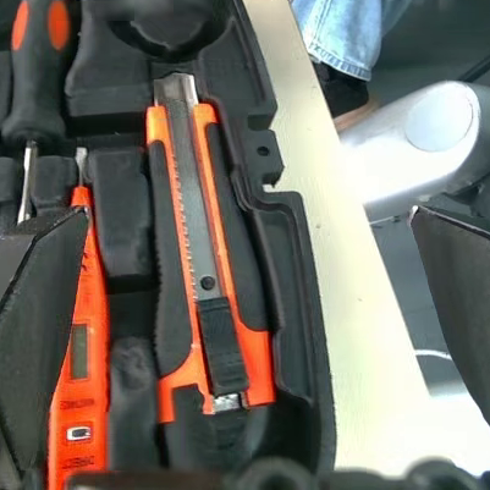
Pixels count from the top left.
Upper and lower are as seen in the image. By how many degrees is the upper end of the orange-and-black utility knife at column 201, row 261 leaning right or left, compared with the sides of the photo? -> left by 7 degrees
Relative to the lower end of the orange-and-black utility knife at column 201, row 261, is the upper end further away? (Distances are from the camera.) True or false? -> true
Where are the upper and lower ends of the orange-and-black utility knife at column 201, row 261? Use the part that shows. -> column 178, row 73 and column 227, row 466
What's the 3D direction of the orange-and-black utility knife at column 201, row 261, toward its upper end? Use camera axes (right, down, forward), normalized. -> (-0.16, -0.91, 0.37)
